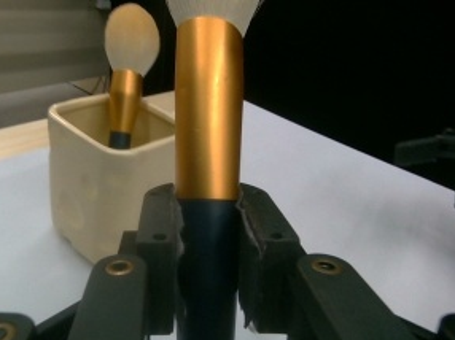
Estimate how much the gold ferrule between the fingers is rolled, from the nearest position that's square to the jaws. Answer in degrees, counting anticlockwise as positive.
-2

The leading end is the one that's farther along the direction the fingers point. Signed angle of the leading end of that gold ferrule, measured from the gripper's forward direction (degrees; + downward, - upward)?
-74

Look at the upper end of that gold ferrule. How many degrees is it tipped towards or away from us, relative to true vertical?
Away by 33 deg.

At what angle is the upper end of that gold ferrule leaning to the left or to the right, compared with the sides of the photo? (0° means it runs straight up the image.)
Right by 2 deg.

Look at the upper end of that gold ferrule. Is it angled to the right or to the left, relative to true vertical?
Left.

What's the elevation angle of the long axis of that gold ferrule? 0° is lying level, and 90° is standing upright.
55 deg.

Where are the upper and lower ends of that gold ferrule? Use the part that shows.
x=211, y=17 and x=206, y=198

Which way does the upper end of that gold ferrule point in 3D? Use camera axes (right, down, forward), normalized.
(0.03, -1.00, 0.04)

